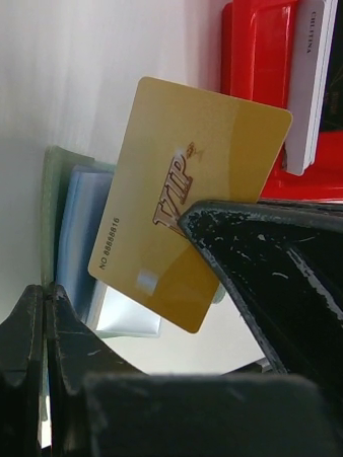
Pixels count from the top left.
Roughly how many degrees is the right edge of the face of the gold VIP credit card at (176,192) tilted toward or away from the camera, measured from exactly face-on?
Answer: 15 degrees toward the camera
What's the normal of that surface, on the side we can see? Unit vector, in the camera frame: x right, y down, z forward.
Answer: [-0.27, 0.13, -0.95]
